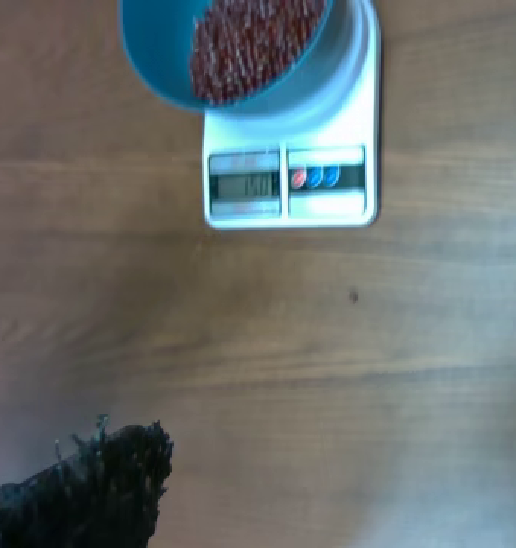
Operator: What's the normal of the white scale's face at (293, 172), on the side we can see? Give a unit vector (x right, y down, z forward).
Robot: [-0.51, 0.04, -0.86]
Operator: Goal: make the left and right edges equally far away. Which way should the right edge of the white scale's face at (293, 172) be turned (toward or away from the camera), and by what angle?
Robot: turn it away from the camera by 27°
